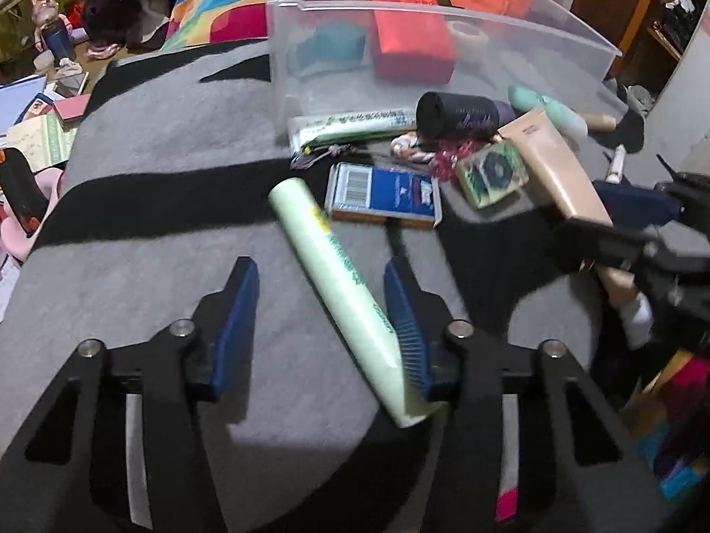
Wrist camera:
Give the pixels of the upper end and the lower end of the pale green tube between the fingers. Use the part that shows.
(285,180) and (416,423)
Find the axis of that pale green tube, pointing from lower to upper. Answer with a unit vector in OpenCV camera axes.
x=-0.46, y=-0.83, z=0.31
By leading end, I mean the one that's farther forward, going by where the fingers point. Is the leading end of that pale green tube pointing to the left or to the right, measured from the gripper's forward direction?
left
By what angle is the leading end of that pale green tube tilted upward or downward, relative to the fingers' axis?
37° up
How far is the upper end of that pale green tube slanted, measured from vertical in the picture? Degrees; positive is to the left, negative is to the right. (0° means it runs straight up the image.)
28
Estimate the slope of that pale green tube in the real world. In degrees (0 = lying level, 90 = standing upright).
1°
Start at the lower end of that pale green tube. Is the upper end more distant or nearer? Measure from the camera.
more distant
